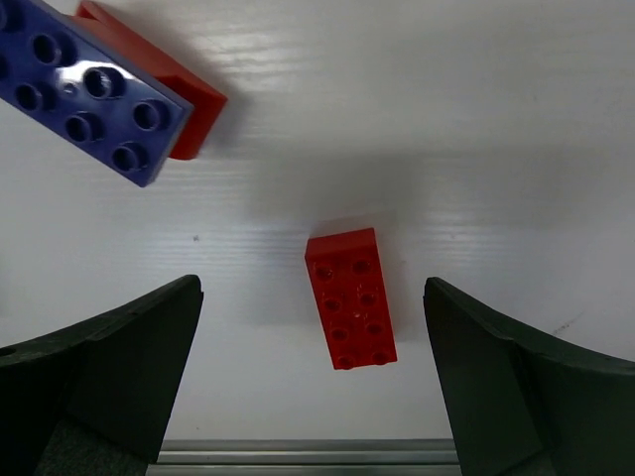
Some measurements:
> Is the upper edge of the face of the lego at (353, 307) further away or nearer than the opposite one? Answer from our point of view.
nearer
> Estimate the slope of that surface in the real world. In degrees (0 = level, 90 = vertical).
1 degree
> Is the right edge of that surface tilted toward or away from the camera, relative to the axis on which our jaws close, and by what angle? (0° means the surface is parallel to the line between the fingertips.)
3 degrees toward the camera
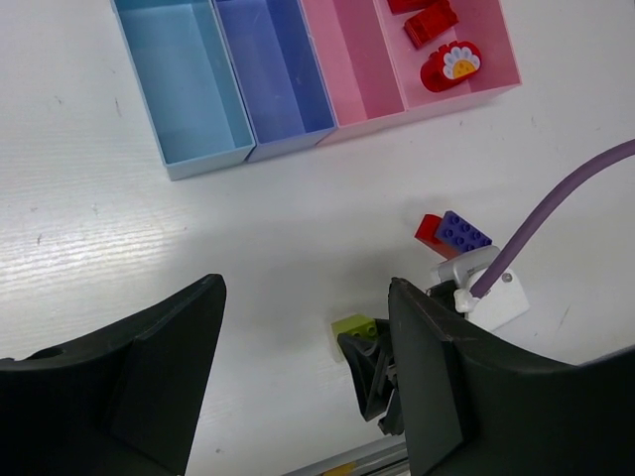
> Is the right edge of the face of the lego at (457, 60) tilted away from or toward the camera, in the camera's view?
away from the camera
